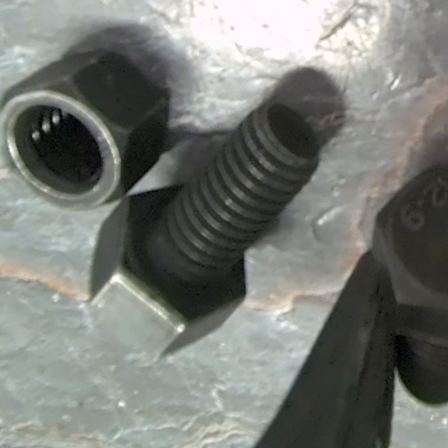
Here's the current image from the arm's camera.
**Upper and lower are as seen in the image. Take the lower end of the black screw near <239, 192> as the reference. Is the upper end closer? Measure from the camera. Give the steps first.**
Ends: upper <302, 116>; lower <164, 280>
Axis, lower to upper (right, down, forward): (0.56, -0.64, -0.53)
Result: yes

